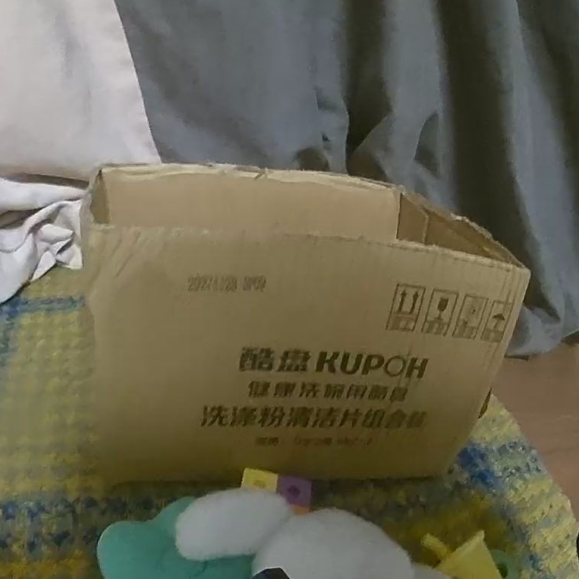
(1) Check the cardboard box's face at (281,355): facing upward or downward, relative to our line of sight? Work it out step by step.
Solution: Normal (right, down, forward): (0.26, 0.44, -0.86)
Result: Down
